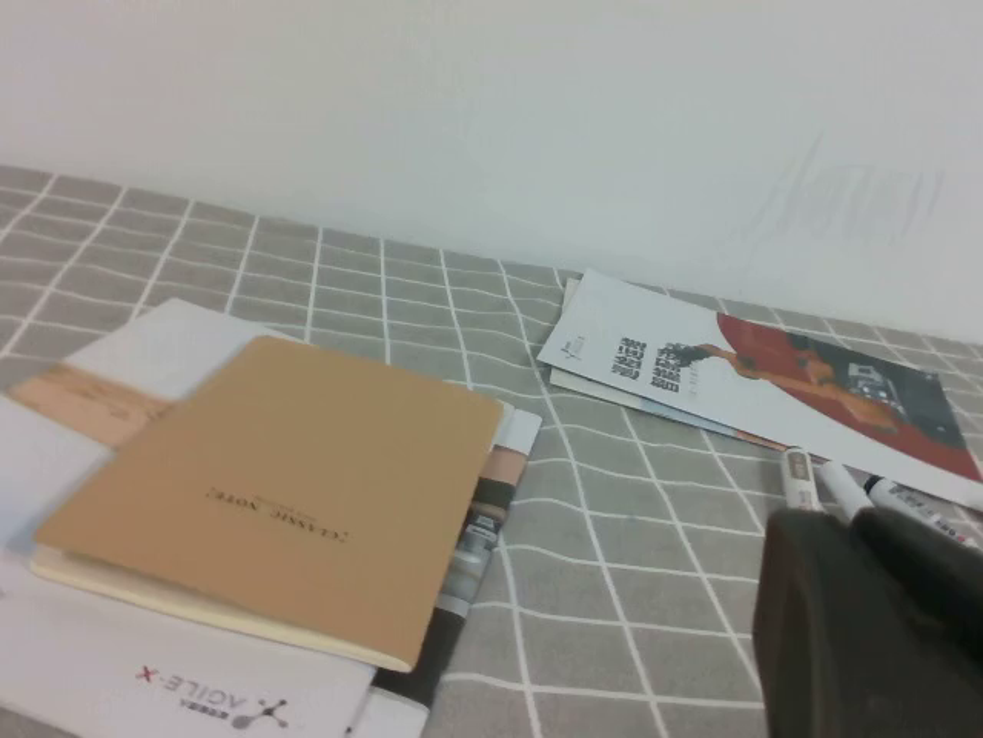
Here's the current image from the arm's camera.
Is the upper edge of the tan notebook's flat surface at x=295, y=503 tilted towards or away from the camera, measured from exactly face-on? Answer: away
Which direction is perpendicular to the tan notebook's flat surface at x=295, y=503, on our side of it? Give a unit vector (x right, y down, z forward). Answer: (0.22, -0.87, -0.43)
